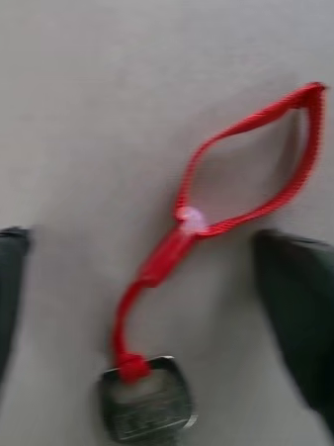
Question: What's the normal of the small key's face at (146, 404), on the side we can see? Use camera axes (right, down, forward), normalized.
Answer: (0.09, -0.13, -0.99)

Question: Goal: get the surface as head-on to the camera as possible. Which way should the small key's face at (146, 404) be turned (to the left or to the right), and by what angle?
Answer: Turn it left by 2 degrees.

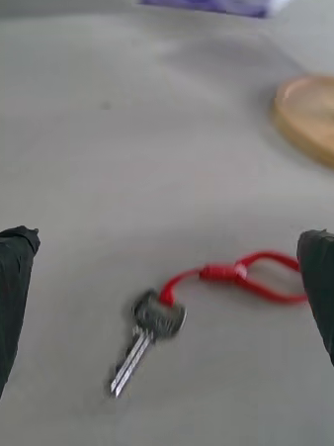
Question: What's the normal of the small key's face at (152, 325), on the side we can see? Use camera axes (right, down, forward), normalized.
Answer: (0.11, -0.60, -0.79)

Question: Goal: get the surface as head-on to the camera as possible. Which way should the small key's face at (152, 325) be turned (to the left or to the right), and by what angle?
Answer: Turn it left by 5 degrees.

